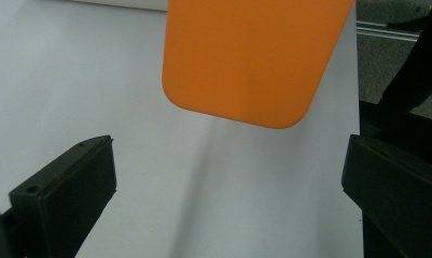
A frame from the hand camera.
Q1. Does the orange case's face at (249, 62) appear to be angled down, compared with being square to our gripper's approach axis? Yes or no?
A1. Yes

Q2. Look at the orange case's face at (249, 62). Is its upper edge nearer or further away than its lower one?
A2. Nearer

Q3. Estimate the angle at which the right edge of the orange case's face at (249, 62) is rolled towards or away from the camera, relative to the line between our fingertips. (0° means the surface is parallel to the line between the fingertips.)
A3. Towards the camera by 8 deg

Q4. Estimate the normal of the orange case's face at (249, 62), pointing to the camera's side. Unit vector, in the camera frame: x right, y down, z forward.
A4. (-0.09, 0.43, -0.90)

